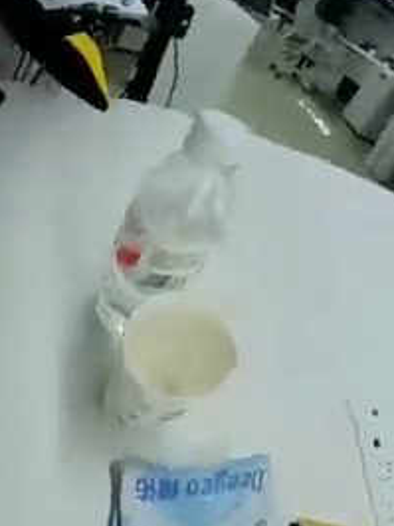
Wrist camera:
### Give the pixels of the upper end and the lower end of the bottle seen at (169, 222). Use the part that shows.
(234, 118) and (104, 327)

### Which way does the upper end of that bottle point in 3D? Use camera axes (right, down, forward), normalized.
(0.50, -0.68, -0.53)

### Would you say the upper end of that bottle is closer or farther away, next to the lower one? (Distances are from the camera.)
Closer

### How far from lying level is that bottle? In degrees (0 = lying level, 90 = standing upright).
81 deg

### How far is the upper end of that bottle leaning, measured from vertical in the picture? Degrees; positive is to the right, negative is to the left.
32

